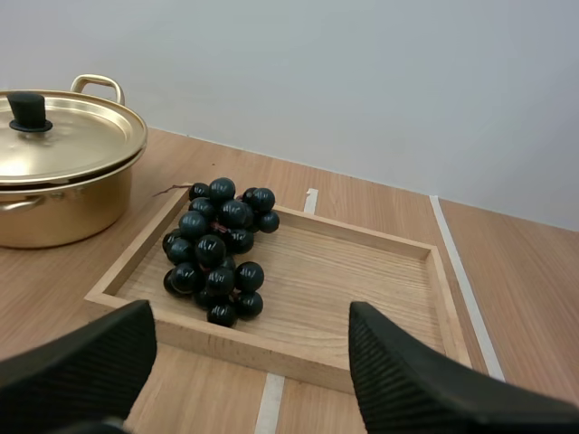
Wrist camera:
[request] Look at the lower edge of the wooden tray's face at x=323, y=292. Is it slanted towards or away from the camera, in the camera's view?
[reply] towards the camera
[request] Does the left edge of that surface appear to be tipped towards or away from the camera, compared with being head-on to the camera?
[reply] towards the camera
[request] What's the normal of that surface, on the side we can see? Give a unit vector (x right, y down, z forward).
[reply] (0.18, -0.79, -0.58)
